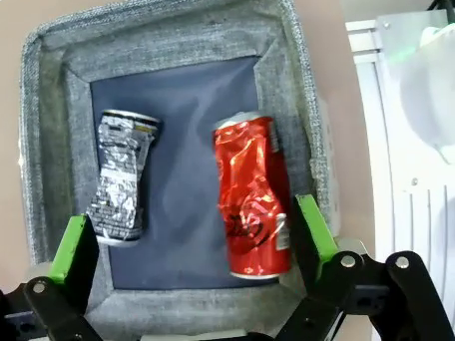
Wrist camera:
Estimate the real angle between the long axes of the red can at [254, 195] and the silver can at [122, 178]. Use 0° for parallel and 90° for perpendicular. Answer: 15 degrees.
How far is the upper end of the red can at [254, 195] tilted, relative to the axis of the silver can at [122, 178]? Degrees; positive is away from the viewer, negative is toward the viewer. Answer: -6
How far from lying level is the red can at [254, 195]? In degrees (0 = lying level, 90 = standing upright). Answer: 3 degrees.
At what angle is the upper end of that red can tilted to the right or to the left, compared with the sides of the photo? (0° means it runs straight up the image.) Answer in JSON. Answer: {"direction": "left", "degrees": 6}
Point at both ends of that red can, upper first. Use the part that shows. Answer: [244, 113] and [262, 279]
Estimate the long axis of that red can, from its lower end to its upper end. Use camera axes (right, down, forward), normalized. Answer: [-0.13, -0.99, -0.04]
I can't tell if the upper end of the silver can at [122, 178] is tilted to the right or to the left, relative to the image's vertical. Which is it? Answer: Right.
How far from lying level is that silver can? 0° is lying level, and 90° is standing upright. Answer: 2 degrees.
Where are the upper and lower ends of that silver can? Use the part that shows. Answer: [132, 111] and [112, 245]
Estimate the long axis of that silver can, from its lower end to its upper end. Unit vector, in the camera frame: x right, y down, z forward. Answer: [0.12, -0.99, 0.04]
